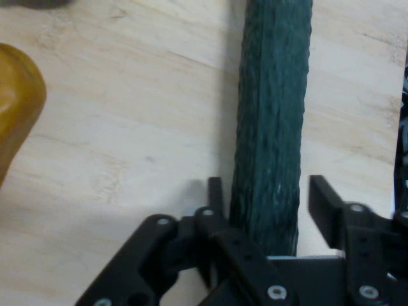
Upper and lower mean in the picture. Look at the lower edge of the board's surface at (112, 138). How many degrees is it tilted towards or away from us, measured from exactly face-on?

18° towards

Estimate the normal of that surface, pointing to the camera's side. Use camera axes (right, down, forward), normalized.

(0.23, -0.28, -0.93)

